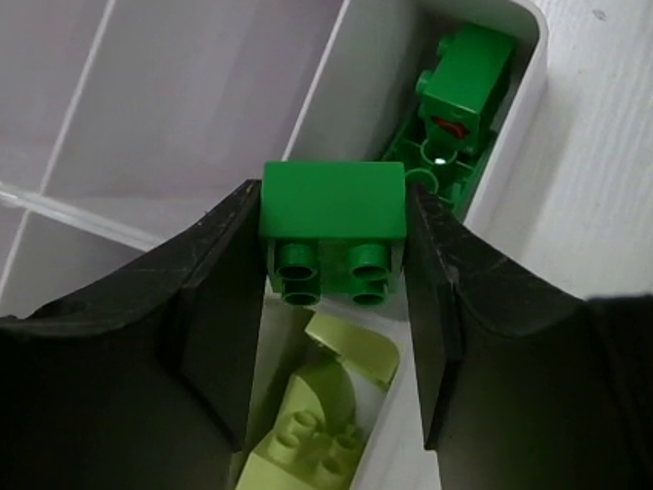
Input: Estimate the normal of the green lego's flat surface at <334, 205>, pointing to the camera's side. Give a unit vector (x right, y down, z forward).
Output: x=-0.05, y=-0.38, z=-0.92
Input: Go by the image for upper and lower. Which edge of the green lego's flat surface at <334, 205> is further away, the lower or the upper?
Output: The upper edge
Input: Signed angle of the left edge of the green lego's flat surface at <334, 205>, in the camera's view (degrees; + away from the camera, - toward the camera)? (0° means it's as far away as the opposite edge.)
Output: 2
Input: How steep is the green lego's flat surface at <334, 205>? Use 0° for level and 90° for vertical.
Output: 34°
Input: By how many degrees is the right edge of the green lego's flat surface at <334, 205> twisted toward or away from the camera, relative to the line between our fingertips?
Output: 0°
